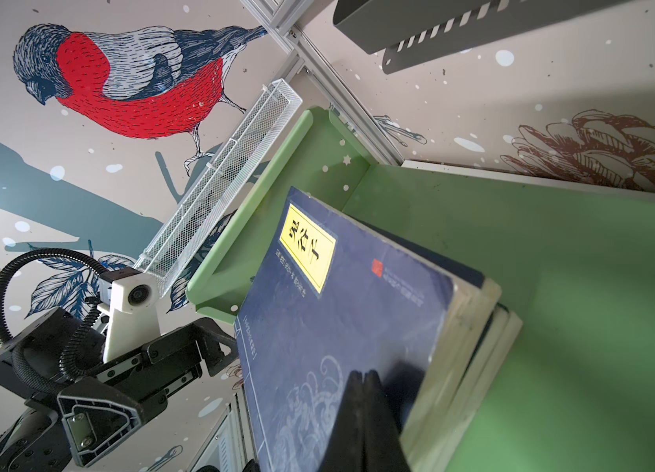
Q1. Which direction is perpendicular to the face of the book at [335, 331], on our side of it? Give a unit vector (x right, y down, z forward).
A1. x=-0.83, y=-0.30, z=-0.48

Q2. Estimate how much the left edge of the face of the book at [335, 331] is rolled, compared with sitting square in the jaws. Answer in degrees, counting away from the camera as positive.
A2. 49

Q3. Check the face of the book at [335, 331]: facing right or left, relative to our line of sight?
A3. left

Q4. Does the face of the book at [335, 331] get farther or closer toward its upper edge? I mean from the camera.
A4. farther

